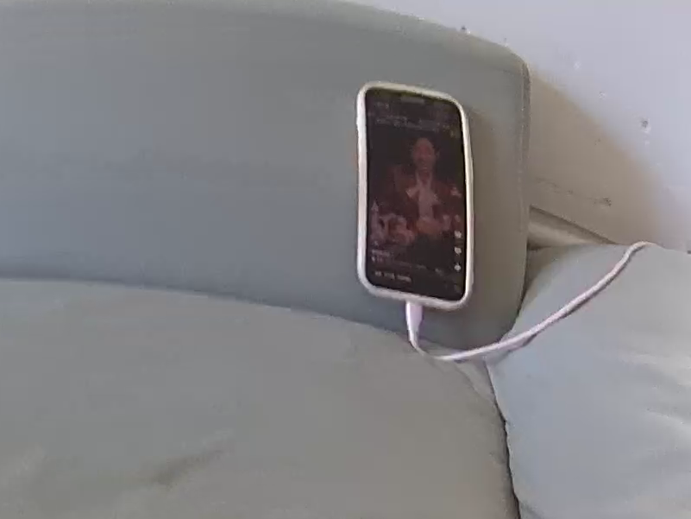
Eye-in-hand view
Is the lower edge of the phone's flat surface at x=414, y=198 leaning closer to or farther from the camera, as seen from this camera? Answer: closer
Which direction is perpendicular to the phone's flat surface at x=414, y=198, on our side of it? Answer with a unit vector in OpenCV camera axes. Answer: x=0.07, y=-0.15, z=-0.99
